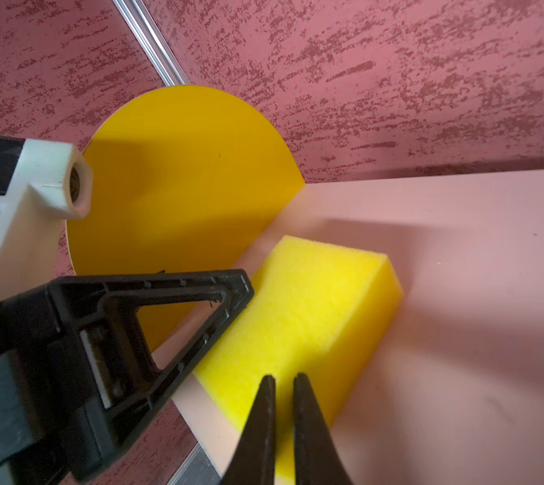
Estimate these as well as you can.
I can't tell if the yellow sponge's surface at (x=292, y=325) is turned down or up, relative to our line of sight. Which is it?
up

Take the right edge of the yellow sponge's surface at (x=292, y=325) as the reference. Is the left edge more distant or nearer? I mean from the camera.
more distant

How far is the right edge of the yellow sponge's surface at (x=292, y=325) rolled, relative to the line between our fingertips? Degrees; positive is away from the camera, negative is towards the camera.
-29

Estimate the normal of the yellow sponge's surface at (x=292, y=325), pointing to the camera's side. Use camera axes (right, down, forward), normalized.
(-0.50, -0.68, -0.53)

